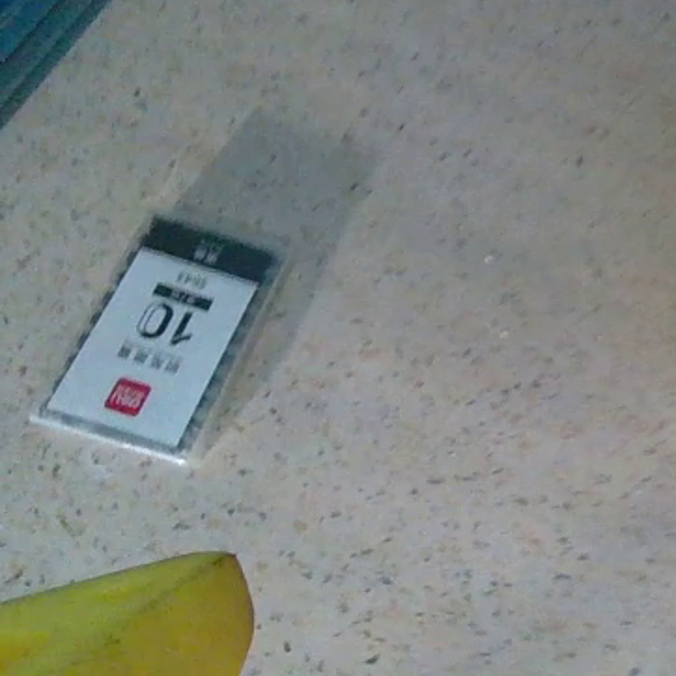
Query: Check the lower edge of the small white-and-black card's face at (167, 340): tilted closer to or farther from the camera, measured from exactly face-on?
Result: closer to the camera
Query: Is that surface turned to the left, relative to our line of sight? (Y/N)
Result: Y
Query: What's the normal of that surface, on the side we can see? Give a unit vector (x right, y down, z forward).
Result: x=-0.13, y=-0.35, z=-0.93
